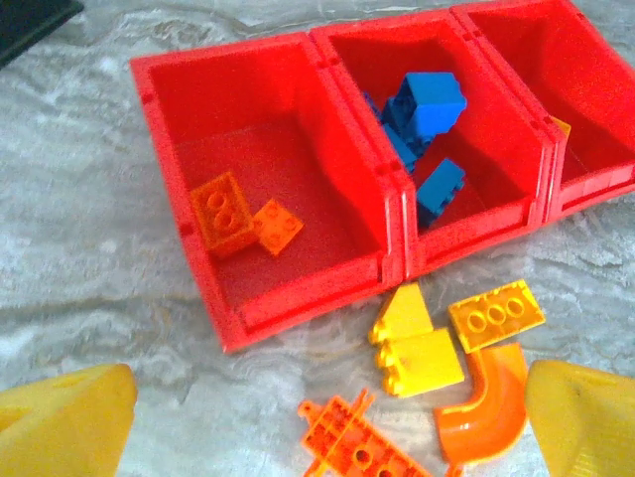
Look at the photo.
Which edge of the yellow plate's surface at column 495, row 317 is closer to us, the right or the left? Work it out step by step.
Normal (right, down, forward): x=0.10, y=-0.47, z=-0.88
Result: the left edge
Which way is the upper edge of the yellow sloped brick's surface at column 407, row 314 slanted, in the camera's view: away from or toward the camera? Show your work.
Normal (right, down, forward): x=0.10, y=-0.41, z=-0.91
Result: away from the camera
